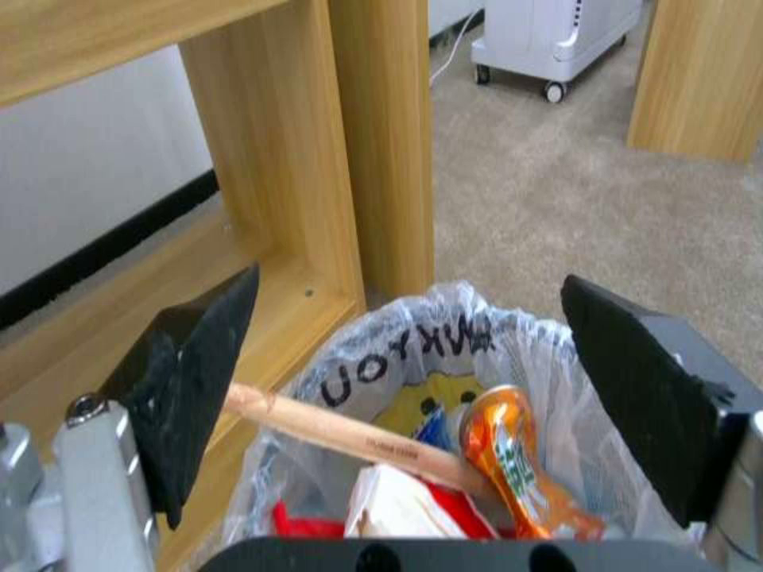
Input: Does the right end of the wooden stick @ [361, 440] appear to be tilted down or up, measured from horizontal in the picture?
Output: down
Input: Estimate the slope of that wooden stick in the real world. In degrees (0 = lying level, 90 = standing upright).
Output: 28 degrees
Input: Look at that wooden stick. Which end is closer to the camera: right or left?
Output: left
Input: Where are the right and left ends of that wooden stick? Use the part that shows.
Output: [497, 484] and [226, 396]
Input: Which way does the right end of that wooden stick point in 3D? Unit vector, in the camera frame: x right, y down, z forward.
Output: x=0.94, y=0.29, z=0.20
